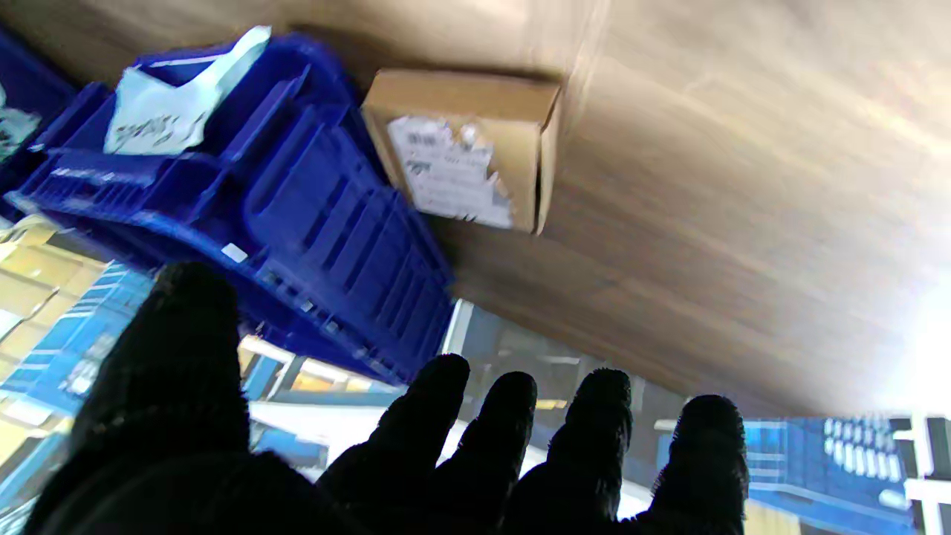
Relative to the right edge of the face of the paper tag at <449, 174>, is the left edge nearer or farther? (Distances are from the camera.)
farther
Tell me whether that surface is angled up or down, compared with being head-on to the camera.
down
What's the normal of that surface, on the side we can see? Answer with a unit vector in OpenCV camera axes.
[-0.31, 0.85, -0.42]
